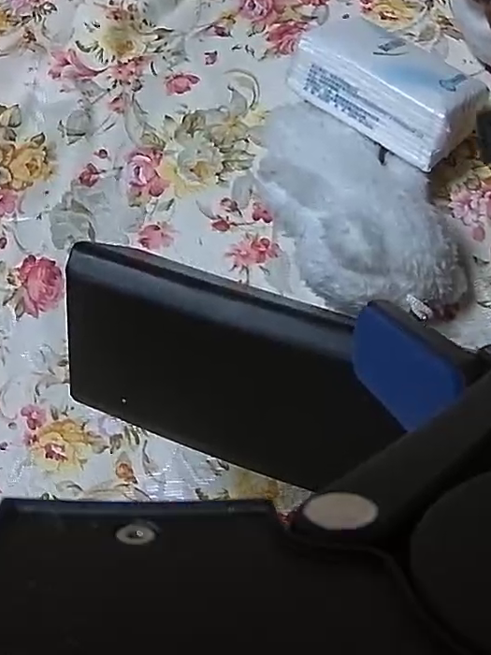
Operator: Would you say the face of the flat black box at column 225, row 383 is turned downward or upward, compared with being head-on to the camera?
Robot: downward
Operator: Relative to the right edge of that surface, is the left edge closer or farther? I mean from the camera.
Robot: farther
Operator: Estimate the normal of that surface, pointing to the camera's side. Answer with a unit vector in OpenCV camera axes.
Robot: x=-0.34, y=0.61, z=-0.71
